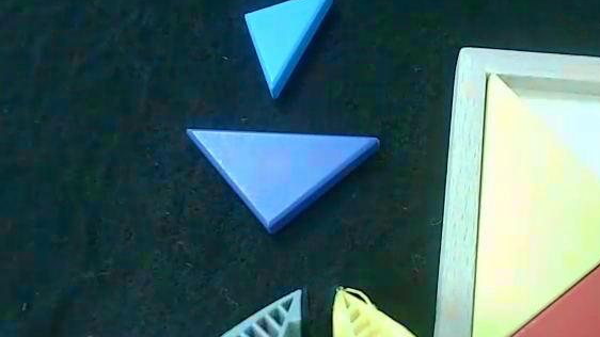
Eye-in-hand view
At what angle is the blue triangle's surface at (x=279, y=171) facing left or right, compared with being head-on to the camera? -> 10° left
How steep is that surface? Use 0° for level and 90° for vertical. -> 2°
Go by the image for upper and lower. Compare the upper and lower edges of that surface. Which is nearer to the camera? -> lower
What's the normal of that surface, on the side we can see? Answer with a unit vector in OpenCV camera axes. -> [-0.12, -0.40, -0.91]
